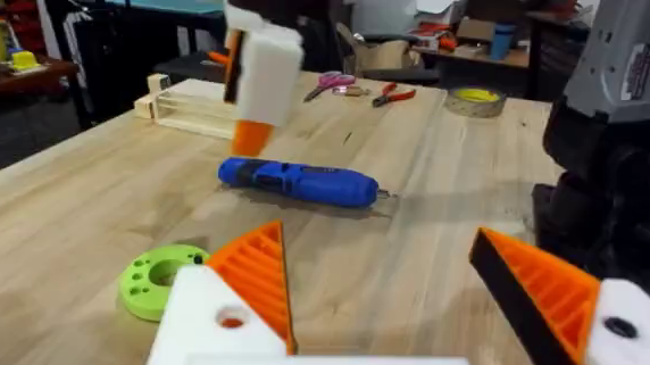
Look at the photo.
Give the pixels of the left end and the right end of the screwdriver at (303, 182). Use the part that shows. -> (219, 168) and (389, 196)
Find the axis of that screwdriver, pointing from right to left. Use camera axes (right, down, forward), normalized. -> [-0.96, -0.16, 0.25]
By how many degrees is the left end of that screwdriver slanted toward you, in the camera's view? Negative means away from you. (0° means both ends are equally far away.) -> -18
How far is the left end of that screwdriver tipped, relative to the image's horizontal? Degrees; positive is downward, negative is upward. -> -10
